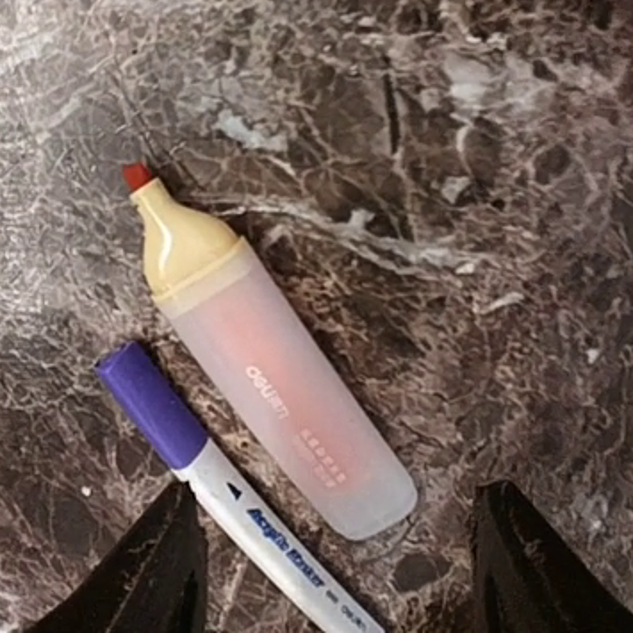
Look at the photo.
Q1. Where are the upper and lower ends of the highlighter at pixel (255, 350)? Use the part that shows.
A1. (129, 165) and (391, 528)

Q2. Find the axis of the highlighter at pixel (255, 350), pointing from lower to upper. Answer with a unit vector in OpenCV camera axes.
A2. x=-0.54, y=-0.79, z=-0.29

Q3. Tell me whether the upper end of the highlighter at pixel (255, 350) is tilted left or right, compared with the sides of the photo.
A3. left

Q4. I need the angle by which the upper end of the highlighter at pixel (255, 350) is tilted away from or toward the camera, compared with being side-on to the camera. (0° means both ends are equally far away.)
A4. toward by 19°

